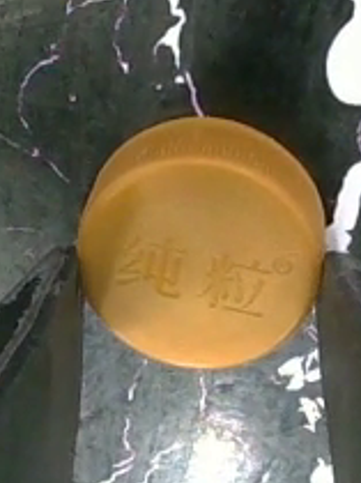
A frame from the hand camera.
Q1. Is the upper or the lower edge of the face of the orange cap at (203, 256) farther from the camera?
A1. Lower

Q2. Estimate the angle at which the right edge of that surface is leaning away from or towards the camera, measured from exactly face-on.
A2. Towards by 4 degrees

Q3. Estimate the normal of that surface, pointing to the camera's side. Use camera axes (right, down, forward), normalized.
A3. (-0.08, 0.43, -0.90)

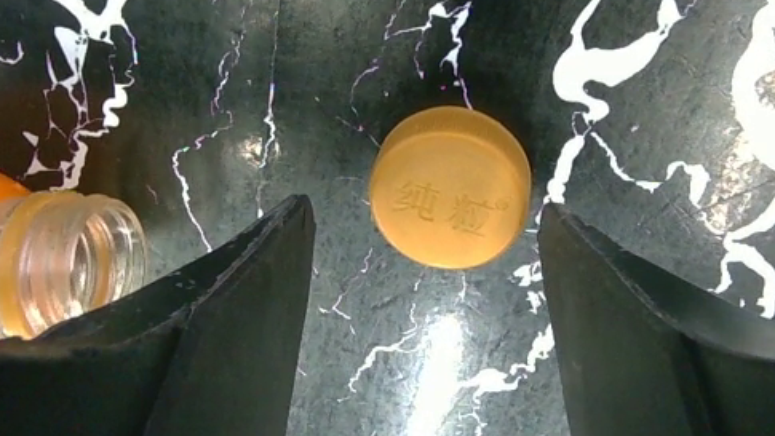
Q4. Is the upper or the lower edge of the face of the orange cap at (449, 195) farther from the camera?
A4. Lower

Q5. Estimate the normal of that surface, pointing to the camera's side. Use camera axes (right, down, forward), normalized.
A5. (-0.21, 0.43, -0.88)

